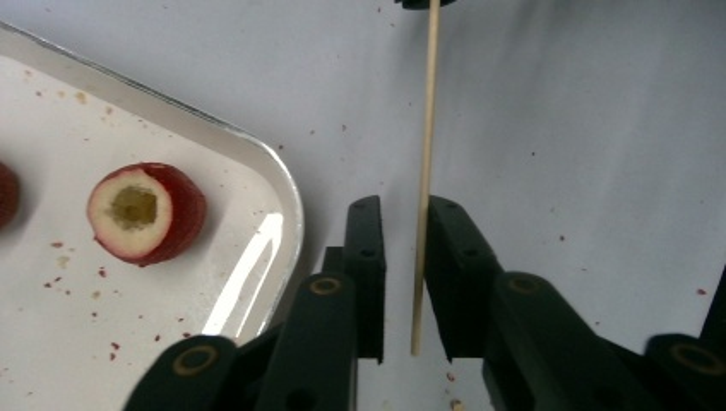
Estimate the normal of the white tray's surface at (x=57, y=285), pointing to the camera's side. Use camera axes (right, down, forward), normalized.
x=0.02, y=-0.07, z=-1.00
